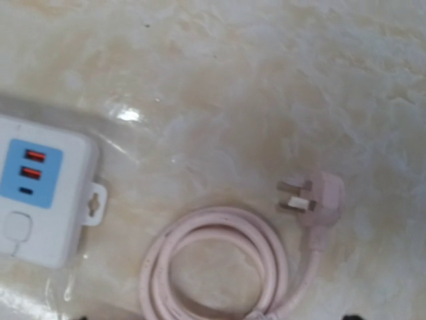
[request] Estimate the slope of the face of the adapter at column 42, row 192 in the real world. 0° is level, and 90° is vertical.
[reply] 0°
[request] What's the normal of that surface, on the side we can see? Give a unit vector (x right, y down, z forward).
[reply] (0.15, -0.09, -0.98)
